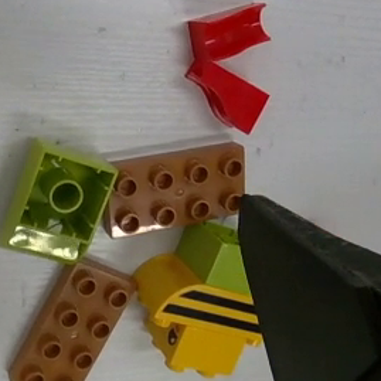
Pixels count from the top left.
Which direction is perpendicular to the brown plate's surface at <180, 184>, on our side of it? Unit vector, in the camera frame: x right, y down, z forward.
[0.40, 0.28, -0.87]
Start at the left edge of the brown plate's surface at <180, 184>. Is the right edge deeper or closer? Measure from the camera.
Deeper.
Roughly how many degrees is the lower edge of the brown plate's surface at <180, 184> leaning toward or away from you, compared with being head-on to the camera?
17° away.
